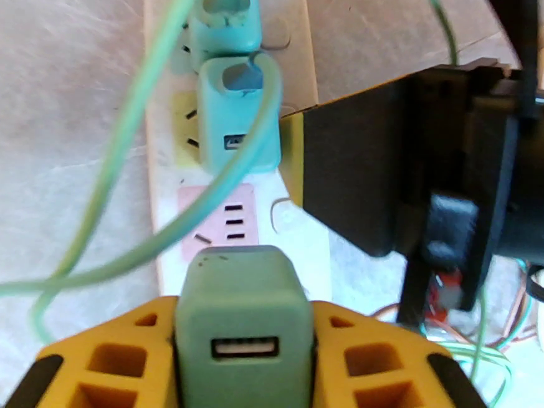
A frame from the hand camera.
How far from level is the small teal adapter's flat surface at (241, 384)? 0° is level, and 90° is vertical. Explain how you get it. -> Normal (right, down, forward): (0.09, 0.10, -0.99)
Up: (0.13, 0.08, -0.99)
Result: 2 degrees.
